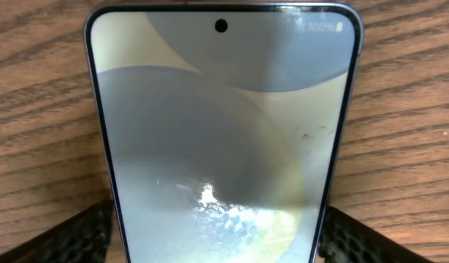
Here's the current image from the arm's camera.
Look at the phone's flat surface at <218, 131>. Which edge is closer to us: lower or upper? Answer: upper
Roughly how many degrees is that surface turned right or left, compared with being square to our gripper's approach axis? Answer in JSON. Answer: {"direction": "left", "degrees": 1}
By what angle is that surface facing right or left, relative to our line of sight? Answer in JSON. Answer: {"direction": "none", "degrees": 0}
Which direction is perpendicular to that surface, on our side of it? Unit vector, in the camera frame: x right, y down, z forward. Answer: (0.02, 0.38, -0.93)
